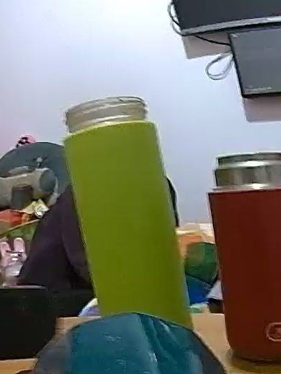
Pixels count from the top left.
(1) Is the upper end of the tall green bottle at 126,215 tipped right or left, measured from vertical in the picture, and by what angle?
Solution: 13° left.
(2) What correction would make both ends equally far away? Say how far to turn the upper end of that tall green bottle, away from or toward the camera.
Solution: Turn it 4° away from the camera.
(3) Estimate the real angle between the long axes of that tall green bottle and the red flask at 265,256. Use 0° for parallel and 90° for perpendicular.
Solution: 4°.
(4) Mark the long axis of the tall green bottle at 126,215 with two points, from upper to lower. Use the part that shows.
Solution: 99,99 and 152,335
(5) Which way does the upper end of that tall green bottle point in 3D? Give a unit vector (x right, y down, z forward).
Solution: [-0.20, -0.98, 0.00]
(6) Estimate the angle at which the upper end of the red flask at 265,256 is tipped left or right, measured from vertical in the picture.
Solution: 6° left.
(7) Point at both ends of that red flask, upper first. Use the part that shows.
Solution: 250,153 and 274,361
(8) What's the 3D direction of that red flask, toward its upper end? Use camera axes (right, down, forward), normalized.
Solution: [-0.18, -0.98, 0.06]
